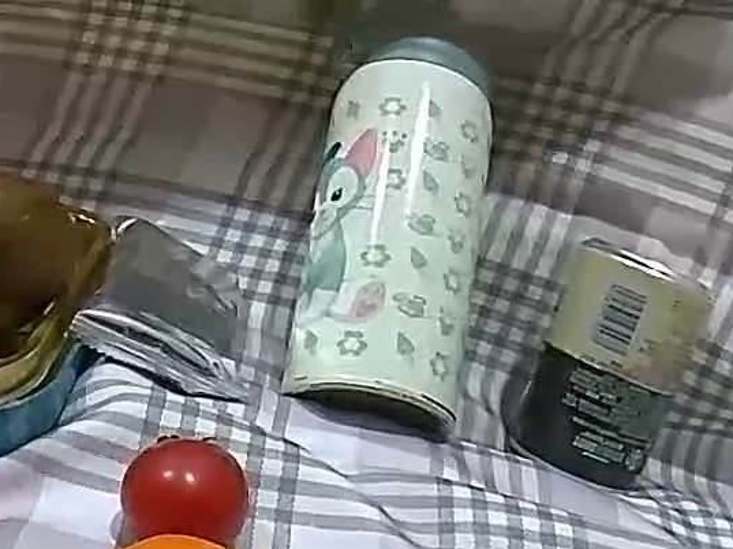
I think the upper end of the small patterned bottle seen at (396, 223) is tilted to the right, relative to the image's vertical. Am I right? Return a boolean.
true

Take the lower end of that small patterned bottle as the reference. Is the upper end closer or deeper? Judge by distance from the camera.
deeper

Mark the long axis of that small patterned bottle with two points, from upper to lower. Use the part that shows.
(424, 35) and (366, 414)

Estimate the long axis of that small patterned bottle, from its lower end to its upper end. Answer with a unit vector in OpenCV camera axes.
x=0.15, y=-0.89, z=0.42

